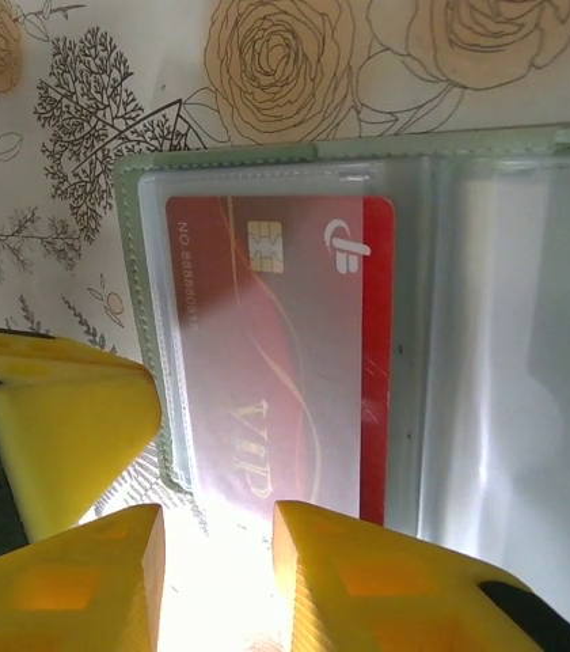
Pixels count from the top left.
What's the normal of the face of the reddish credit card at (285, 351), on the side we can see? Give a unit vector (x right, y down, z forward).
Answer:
[-0.54, 0.34, -0.77]
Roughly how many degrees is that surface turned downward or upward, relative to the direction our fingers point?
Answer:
0 degrees
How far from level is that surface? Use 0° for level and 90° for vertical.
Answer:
2 degrees
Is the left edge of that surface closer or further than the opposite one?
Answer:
Further
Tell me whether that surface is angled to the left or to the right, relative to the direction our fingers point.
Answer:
To the left
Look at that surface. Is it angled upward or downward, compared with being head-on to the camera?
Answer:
Downward
